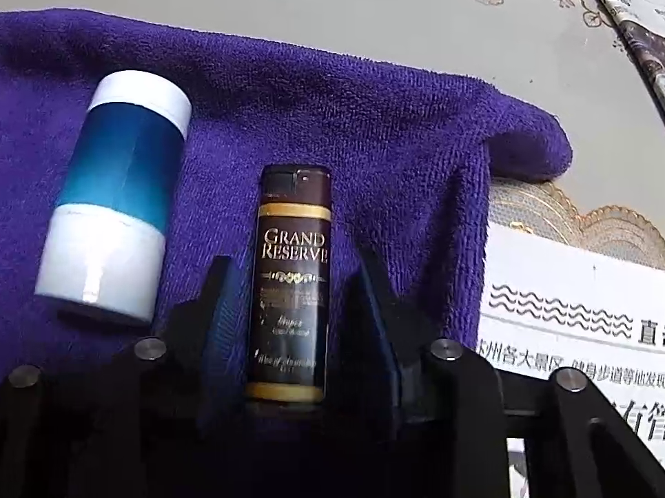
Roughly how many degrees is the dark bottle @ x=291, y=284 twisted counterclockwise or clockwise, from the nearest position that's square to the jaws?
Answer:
CW by 6 deg
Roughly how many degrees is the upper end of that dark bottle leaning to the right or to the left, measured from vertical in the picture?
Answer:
Right by 5 deg
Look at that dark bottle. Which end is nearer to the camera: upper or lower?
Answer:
Lower
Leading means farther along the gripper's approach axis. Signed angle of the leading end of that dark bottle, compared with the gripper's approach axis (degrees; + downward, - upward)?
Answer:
-46
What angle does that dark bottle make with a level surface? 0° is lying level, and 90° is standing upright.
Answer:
2 deg
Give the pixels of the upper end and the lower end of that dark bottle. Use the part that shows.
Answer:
x=301, y=165 and x=281, y=402
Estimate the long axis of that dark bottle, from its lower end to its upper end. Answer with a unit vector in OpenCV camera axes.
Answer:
(0.04, -0.95, 0.30)
